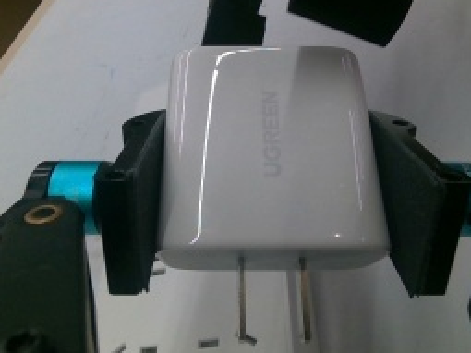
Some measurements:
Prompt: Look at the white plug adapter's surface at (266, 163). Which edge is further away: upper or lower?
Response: the upper edge

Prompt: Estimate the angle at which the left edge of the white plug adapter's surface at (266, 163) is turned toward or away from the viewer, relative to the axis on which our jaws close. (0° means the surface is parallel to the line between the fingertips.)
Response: 1° toward the viewer

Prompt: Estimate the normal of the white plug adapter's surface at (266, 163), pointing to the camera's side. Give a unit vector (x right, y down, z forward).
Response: x=0.04, y=-0.39, z=-0.92

